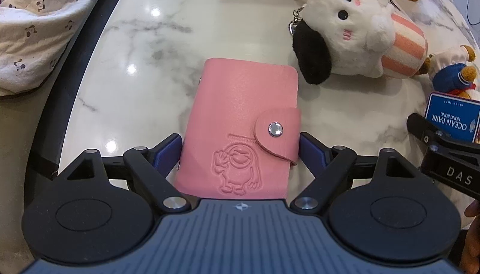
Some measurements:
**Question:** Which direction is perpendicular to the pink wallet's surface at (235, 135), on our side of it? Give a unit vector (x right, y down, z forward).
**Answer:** [-0.03, -0.25, -0.97]

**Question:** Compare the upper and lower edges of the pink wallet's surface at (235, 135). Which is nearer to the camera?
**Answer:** The lower edge.

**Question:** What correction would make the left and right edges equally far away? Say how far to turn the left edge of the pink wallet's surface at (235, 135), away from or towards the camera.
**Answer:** Turn it 3° towards the camera.

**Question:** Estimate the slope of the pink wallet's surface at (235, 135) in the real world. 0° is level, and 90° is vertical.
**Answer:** 1°.

